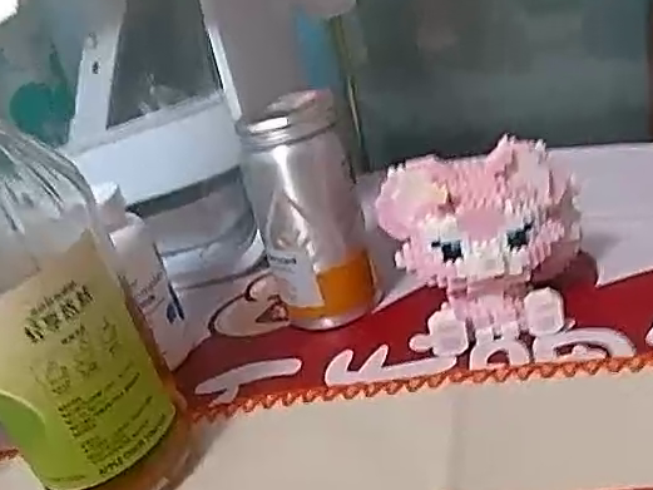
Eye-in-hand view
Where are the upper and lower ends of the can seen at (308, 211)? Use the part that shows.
(281, 95) and (337, 327)
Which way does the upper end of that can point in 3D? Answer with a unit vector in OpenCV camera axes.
(-0.24, -0.91, -0.34)
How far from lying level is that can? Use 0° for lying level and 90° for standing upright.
86 deg
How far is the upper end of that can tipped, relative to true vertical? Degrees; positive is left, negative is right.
-2
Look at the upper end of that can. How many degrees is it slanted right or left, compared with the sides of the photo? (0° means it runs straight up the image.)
14 deg left
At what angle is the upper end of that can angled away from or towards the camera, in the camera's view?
17 deg towards
